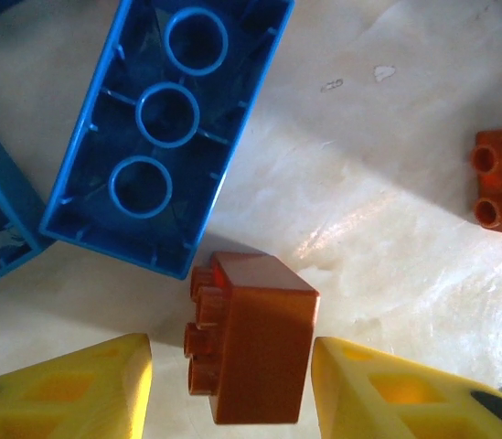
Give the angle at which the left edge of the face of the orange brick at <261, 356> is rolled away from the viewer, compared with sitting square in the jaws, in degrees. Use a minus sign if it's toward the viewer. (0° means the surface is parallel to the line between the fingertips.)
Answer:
-9
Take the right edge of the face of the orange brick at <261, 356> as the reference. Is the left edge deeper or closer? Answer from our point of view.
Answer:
closer
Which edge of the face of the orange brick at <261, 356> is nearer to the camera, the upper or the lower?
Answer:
upper
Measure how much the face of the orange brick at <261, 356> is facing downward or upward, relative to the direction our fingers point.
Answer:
up by 18 deg
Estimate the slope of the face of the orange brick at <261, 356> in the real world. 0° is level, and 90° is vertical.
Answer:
2 deg
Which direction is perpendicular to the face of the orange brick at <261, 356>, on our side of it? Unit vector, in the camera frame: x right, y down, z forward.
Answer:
(0.21, 0.13, -0.97)
